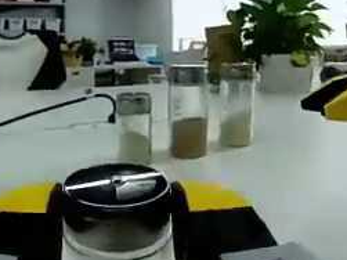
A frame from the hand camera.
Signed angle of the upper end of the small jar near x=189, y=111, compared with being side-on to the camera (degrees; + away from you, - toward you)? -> -11
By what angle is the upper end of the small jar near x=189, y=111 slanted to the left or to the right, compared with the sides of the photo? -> Left by 1°
